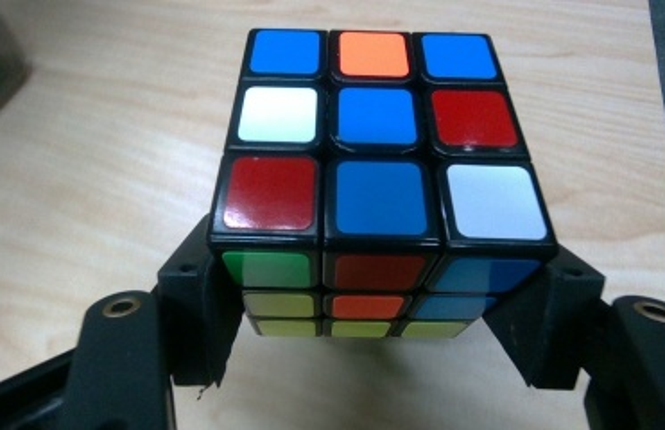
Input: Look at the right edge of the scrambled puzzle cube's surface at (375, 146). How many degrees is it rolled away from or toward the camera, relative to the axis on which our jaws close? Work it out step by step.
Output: Normal (right, down, forward): [0.02, -0.44, -0.90]
Line between the fingertips: [1.00, 0.01, 0.04]
Result: 1° toward the camera
